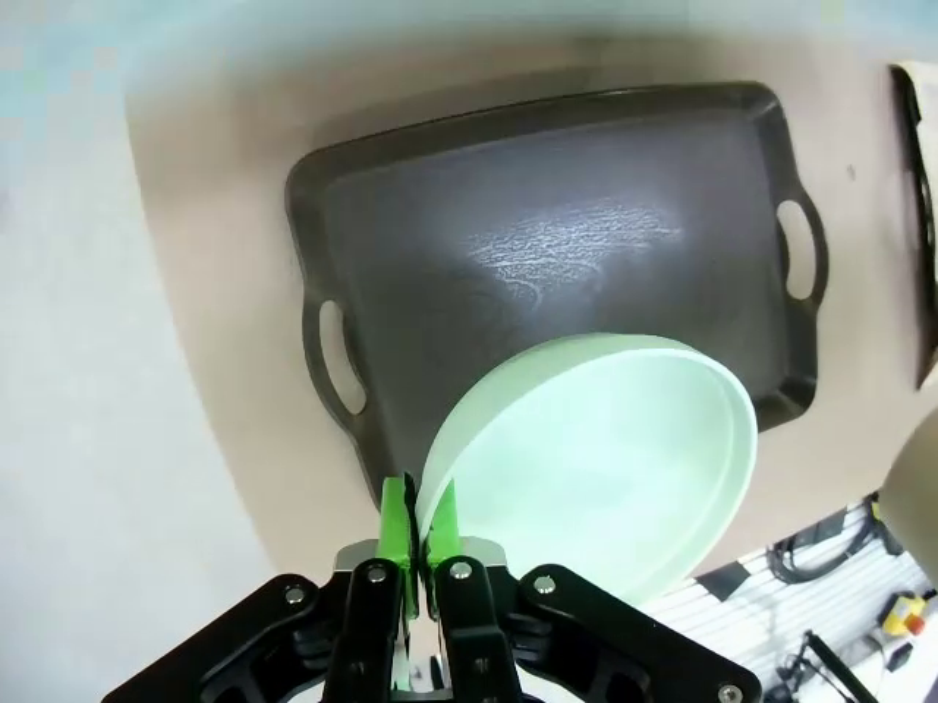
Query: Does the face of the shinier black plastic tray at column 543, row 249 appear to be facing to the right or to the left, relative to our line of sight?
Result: To the right.
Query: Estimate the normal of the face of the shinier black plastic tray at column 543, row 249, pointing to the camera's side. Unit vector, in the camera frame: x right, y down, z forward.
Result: x=0.09, y=0.21, z=-0.97
